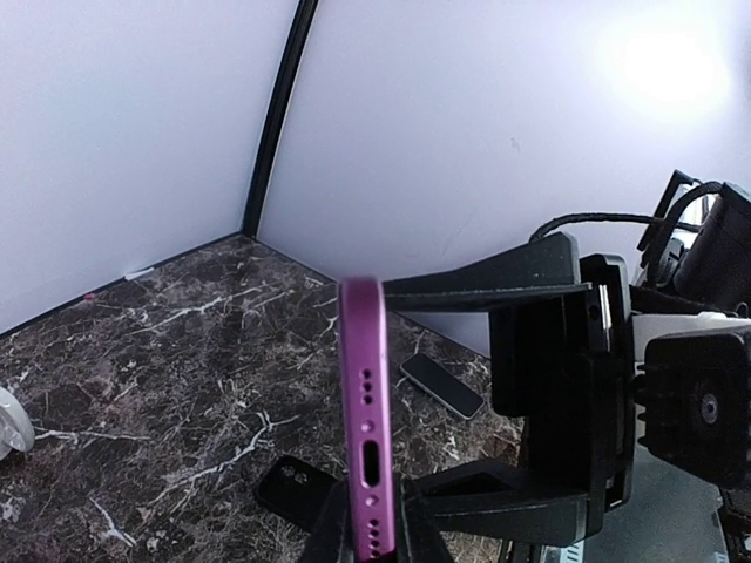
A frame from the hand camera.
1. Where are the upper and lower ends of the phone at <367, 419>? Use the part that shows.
<359, 278> and <376, 560>
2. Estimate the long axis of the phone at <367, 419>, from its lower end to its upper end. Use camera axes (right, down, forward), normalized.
x=-0.06, y=-0.99, z=0.16
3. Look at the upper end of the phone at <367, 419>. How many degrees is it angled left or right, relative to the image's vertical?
4 deg left
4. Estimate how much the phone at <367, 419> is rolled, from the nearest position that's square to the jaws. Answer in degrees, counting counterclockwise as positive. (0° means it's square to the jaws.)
3
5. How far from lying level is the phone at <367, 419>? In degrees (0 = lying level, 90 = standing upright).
47 deg
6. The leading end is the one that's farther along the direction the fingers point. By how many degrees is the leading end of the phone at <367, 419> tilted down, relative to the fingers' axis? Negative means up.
-57
